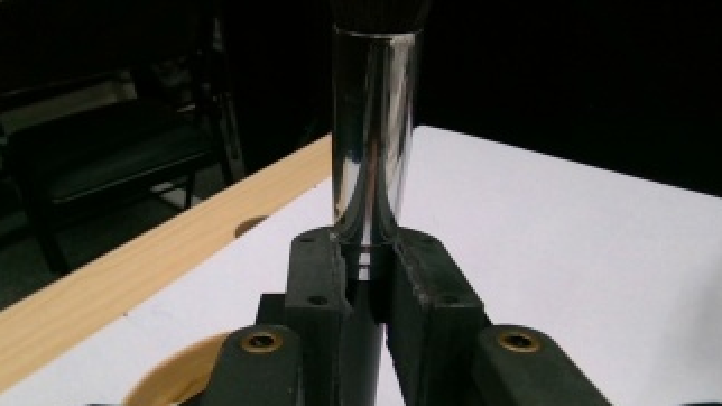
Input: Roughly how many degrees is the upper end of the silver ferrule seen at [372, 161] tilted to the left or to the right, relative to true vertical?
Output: 1° to the right
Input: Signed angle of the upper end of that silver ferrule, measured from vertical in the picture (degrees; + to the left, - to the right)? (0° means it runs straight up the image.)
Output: -3
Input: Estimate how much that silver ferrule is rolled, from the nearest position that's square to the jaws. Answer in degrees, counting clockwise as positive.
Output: 0
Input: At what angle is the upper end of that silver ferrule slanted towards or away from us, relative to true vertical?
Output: 0°
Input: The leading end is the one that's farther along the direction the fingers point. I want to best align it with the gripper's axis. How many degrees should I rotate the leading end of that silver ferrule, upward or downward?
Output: turn it 68° upward
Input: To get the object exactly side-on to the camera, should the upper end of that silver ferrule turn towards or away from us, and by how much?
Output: turn it 29° away from us
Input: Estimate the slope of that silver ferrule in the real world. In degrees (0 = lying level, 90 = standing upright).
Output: 89°
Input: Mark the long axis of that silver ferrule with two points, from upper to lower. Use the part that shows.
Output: [379, 31] and [365, 279]
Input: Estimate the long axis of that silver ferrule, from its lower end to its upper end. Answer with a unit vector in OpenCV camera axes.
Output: x=0.03, y=-0.85, z=-0.52
